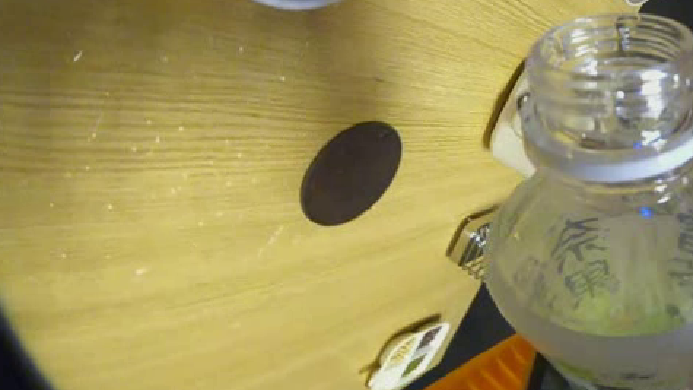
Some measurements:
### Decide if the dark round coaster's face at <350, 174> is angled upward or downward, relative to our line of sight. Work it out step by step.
Normal (right, down, forward): (0.61, 0.58, -0.54)
Result: down

